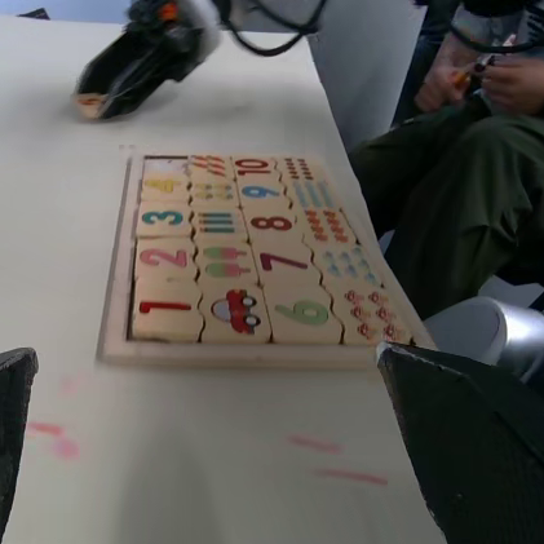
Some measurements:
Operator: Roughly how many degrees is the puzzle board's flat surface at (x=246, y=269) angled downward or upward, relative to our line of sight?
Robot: up by 56°
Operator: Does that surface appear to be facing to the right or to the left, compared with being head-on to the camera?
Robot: right
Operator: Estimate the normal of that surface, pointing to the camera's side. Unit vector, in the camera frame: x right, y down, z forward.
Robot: (0.14, -0.82, -0.55)
